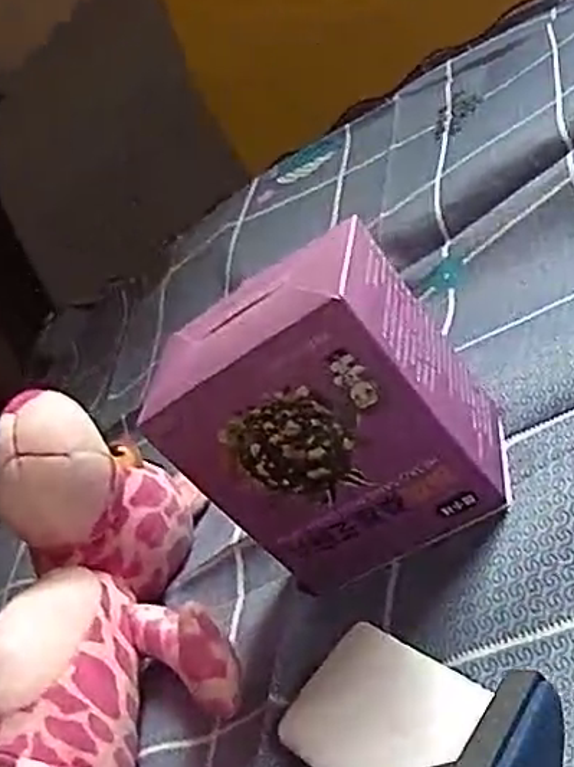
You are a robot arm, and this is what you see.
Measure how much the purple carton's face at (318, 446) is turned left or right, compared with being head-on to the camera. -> Left by 6°.
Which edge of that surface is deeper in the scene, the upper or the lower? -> The lower edge.
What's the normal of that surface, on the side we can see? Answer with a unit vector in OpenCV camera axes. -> [-0.12, 0.60, -0.79]
